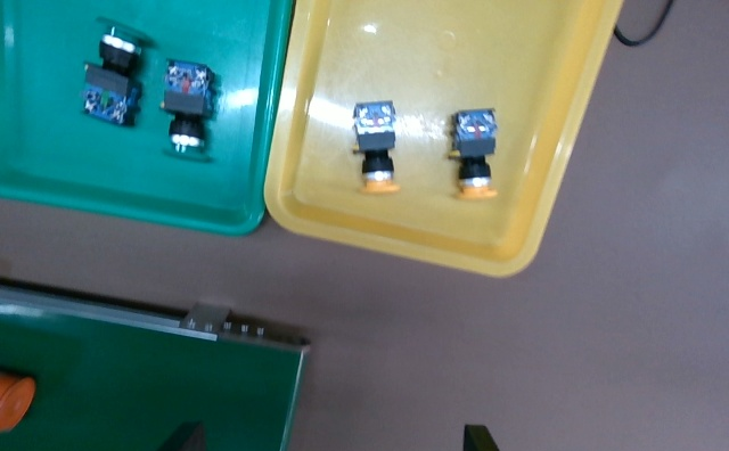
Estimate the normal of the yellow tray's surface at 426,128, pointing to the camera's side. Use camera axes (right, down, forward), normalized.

[0.07, 0.16, -0.98]

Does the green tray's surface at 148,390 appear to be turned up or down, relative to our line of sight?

down

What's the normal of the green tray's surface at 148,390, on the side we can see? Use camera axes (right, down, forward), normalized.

[0.09, 0.15, -0.98]

